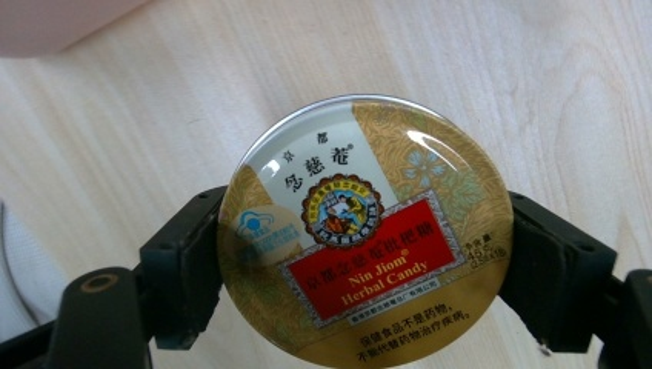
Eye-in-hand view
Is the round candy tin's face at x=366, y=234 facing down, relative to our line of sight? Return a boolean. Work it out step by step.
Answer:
Normal (right, down, forward): x=0.00, y=0.25, z=-0.97
Result: true
